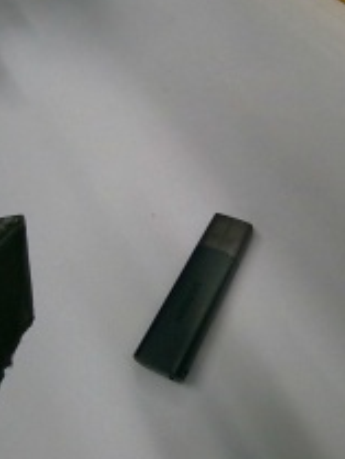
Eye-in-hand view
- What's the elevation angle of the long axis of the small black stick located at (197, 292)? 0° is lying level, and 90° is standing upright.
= 1 degree
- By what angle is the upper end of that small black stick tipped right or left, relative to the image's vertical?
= Right by 27 degrees
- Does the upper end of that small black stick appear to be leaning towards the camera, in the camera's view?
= Nope
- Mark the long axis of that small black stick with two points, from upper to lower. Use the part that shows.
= (236, 217) and (156, 371)
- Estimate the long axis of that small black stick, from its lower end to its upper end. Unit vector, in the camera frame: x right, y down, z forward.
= (0.46, -0.79, 0.41)
